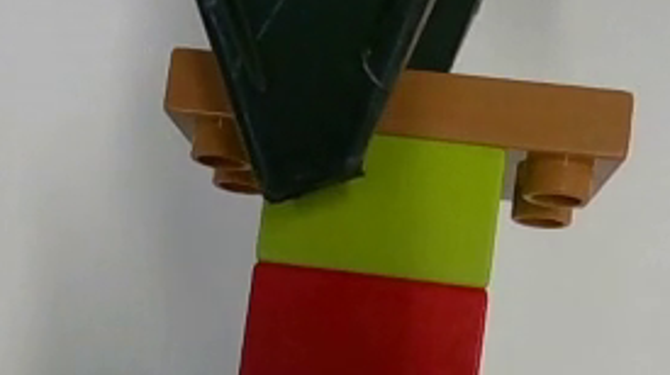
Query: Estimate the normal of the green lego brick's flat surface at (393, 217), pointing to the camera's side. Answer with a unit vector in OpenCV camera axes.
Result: (-0.06, -0.25, -0.97)
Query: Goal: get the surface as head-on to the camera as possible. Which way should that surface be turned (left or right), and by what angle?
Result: 0 deg
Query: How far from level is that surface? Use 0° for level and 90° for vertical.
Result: 16 deg
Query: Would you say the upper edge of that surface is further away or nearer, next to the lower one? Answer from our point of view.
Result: further away
